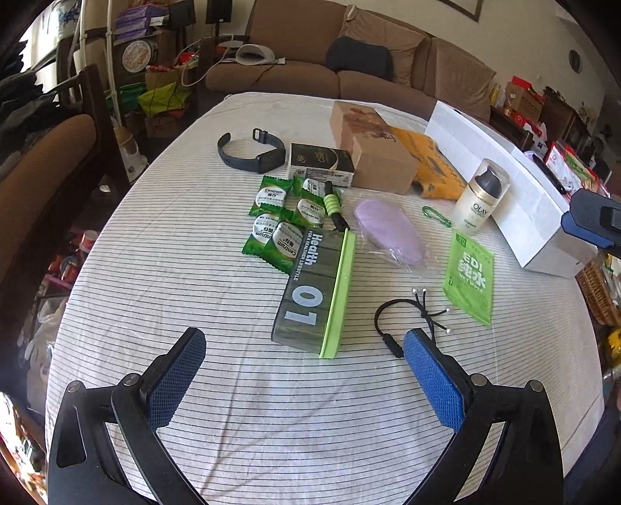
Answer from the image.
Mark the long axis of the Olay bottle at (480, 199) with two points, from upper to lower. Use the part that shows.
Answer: (499, 166) and (458, 231)
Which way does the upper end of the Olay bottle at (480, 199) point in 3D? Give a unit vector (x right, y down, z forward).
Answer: [0.21, -0.68, -0.71]
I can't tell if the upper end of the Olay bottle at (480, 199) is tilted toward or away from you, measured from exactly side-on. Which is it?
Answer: toward
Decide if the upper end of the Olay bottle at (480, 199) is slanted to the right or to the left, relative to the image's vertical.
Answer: right
